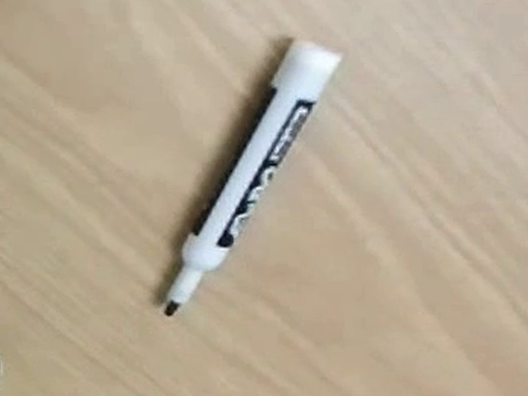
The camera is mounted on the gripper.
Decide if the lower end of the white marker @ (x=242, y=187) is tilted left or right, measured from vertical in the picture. left
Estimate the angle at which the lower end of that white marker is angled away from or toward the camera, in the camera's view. 12 degrees away from the camera
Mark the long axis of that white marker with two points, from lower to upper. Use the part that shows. (x=167, y=314) and (x=325, y=48)
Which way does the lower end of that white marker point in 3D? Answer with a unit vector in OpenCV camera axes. x=-0.44, y=0.88, z=0.20
